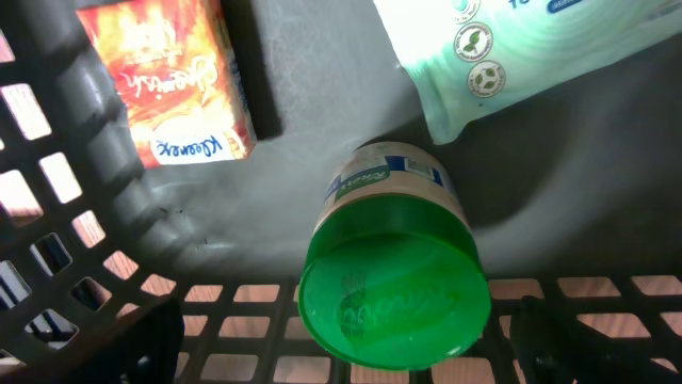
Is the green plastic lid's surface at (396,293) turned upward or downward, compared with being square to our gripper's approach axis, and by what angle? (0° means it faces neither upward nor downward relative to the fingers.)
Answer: upward by 1°
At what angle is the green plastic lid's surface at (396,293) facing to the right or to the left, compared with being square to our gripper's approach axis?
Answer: to the left by 6°
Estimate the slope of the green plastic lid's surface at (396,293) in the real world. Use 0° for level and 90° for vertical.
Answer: 2°
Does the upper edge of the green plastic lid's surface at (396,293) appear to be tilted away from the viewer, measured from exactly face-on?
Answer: no
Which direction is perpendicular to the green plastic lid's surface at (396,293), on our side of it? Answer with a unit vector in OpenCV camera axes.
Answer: (-0.11, 0.42, -0.90)
